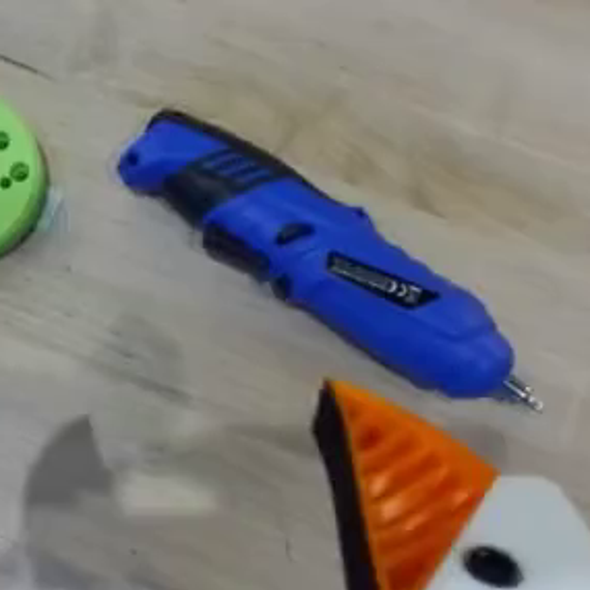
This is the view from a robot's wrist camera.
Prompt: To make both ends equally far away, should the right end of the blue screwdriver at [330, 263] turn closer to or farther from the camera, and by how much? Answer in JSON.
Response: {"turn": "none", "degrees": 0}

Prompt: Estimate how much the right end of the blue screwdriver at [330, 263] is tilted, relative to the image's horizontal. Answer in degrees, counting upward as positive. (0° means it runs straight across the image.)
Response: -35

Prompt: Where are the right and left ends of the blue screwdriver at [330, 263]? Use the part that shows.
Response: [541, 408] and [138, 130]

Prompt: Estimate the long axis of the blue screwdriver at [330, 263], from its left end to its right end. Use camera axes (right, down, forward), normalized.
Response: (0.81, 0.59, -0.01)

